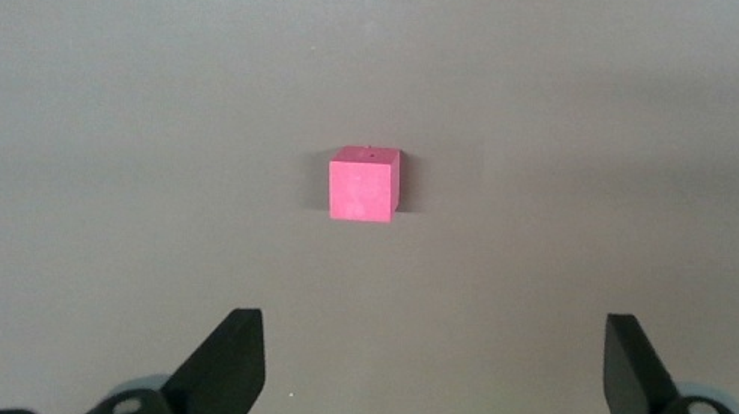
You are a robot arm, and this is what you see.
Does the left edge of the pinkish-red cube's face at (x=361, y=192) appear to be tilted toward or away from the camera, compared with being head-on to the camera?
Away from the camera
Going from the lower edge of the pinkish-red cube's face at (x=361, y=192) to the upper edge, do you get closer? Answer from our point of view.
Yes
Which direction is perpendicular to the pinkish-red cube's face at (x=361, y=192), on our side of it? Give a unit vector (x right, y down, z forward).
[-0.19, 0.34, -0.92]
